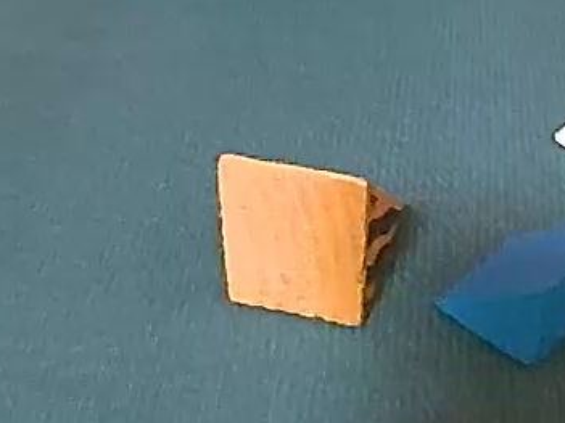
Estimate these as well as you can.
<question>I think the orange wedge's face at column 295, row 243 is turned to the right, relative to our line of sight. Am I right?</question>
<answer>no</answer>
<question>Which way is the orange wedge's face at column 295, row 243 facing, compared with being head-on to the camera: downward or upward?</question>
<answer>down</answer>
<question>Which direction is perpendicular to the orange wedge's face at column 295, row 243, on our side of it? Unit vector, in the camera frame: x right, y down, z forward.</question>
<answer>x=-0.30, y=0.64, z=-0.71</answer>
